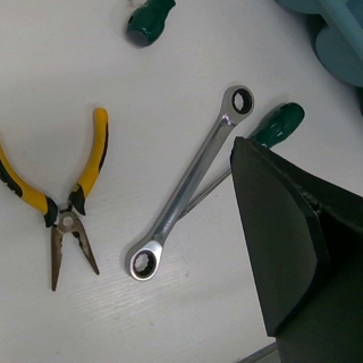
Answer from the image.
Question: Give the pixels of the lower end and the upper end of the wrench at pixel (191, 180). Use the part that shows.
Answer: (132, 276) and (246, 88)

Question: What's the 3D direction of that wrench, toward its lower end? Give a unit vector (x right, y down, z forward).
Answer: (-0.51, 0.82, -0.26)

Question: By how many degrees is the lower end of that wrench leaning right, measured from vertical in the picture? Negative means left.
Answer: -31

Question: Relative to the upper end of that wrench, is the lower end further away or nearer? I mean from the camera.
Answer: nearer

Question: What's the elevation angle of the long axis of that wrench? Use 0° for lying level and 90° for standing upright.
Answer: 0°

